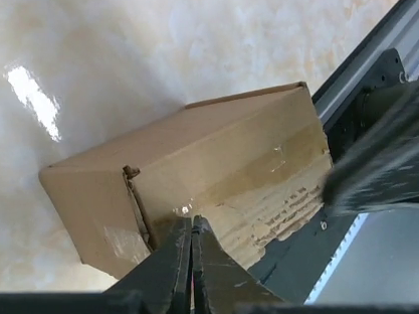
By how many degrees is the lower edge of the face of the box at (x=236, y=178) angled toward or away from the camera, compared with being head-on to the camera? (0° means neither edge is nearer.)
Toward the camera by 1°

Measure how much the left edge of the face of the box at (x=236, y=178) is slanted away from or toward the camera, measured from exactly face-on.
Toward the camera by 41°

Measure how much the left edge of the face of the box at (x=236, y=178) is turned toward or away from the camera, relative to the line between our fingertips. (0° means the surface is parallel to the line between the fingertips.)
Toward the camera by 35°

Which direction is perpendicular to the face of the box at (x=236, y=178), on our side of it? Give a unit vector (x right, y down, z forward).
[0.60, -0.05, -0.80]

